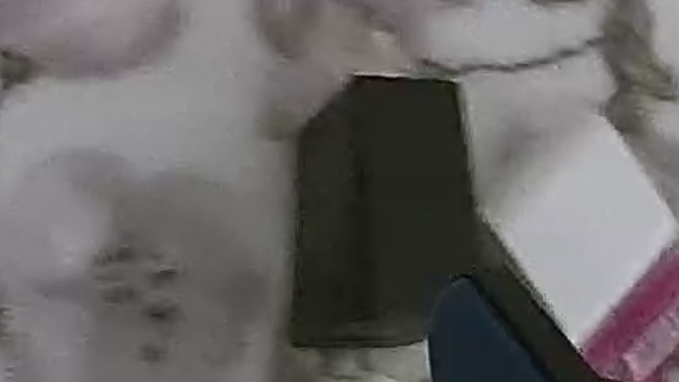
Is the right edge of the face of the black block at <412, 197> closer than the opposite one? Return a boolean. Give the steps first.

Normal (right, down, forward): x=0.15, y=-0.30, z=-0.94
Result: False

